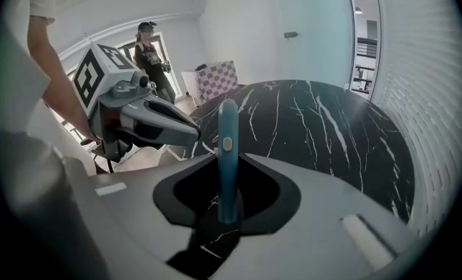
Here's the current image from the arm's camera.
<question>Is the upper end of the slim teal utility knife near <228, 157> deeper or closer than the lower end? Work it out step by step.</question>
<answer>Ends: upper <228, 99>; lower <228, 223>
Axis, lower to upper (right, down, forward): (0.00, -0.99, -0.14)
Result: closer</answer>
